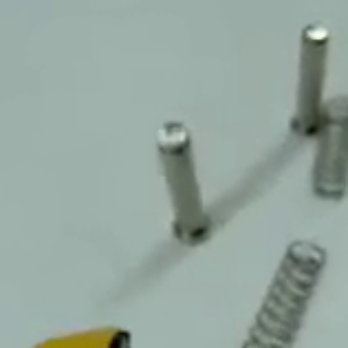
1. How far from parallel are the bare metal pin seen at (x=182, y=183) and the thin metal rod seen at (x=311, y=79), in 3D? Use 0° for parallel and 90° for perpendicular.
2 deg
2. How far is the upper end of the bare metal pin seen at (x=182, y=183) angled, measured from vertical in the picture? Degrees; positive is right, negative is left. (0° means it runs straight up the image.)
-12
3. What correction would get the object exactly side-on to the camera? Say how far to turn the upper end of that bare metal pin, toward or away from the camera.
turn it 52 deg away from the camera
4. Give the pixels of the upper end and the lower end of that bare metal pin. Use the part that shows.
(x=170, y=123) and (x=195, y=243)
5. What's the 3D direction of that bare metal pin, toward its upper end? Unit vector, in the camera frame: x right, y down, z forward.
[-0.14, -0.64, -0.76]
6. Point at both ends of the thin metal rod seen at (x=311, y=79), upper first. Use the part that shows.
(x=317, y=25) and (x=305, y=133)
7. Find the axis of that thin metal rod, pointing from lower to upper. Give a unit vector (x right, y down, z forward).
[-0.13, -0.62, -0.77]
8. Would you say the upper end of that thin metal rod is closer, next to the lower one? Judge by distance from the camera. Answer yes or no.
yes
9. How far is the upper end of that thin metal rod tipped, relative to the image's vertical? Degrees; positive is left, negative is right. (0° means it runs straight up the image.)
-6
